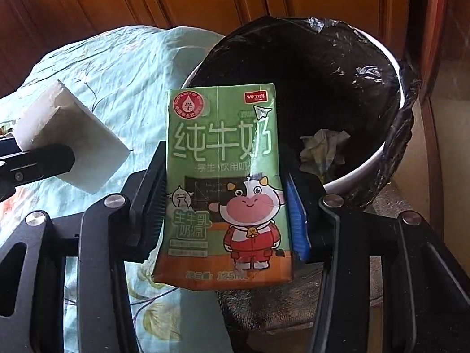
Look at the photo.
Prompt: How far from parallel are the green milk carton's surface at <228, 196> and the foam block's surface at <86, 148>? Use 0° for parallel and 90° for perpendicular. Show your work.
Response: Normal (right, down, forward): [-0.07, -0.24, -0.97]
Other normal: [0.68, 0.59, -0.44]
Result: 76 degrees

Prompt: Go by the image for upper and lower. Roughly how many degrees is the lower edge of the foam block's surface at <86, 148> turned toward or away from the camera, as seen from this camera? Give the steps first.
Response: Normal (right, down, forward): [0.68, 0.59, -0.44]
Result: Away by 37 degrees

